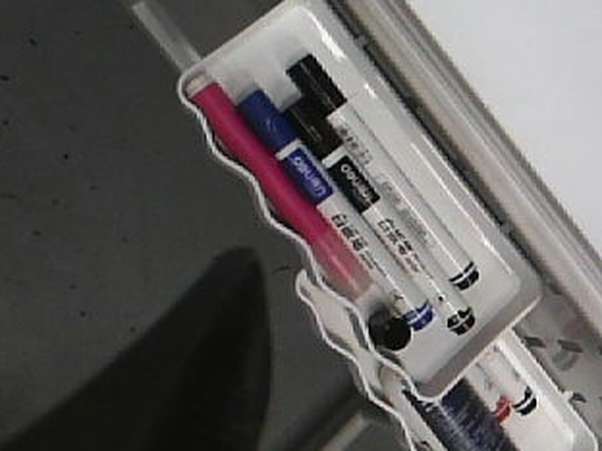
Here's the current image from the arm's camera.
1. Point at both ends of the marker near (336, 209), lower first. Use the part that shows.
(427, 324) and (245, 96)
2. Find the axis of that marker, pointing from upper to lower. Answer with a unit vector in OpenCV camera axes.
(0.63, 0.77, 0.12)
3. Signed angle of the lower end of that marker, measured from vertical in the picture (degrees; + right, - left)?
39
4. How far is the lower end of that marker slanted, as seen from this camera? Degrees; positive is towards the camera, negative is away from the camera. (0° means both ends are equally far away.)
-8
